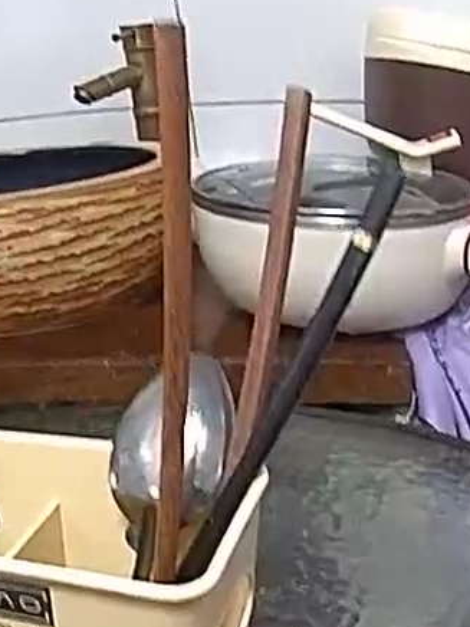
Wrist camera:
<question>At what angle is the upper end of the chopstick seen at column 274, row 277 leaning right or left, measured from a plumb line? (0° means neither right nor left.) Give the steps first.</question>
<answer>Ends: upper column 299, row 86; lower column 238, row 468
Axis, lower to upper (right, down, forward): x=0.19, y=-0.98, z=0.09
Up: x=-0.03, y=-0.95, z=-0.31
Result: right by 13°</answer>
